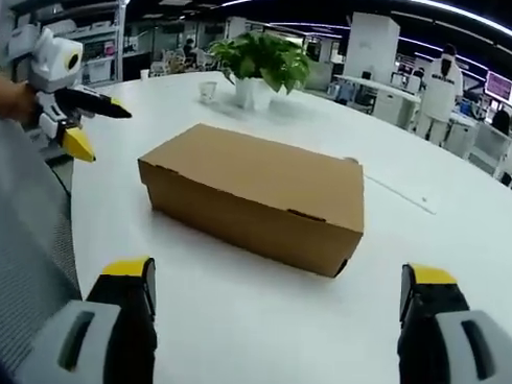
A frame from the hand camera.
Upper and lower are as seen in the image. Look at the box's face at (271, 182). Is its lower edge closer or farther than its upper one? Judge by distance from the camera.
closer
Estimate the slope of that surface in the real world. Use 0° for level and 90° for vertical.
0 degrees
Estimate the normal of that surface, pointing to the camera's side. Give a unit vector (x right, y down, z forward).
(0.07, -0.79, -0.60)
